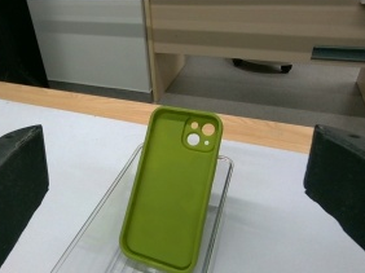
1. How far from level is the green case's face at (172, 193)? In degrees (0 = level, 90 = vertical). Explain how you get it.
Normal (right, down, forward): [-0.16, -0.25, -0.96]
Up: [-0.01, -0.80, -0.60]
Result: 39 deg.
